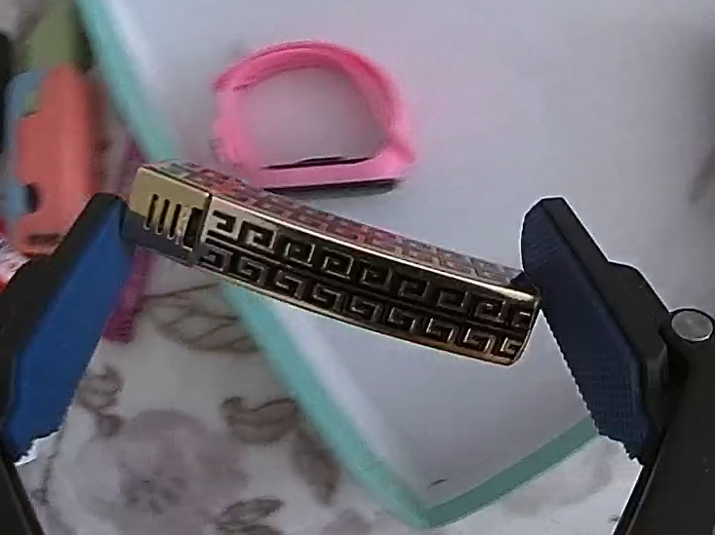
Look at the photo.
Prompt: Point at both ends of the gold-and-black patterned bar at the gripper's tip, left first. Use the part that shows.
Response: (131, 187) and (533, 326)

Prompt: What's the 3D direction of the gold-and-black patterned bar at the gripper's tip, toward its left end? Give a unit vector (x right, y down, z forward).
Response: [-0.94, -0.33, -0.04]

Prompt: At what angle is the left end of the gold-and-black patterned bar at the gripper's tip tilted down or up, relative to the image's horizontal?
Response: up by 19°

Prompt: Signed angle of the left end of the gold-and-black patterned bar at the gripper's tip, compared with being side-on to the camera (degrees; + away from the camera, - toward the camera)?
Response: 0

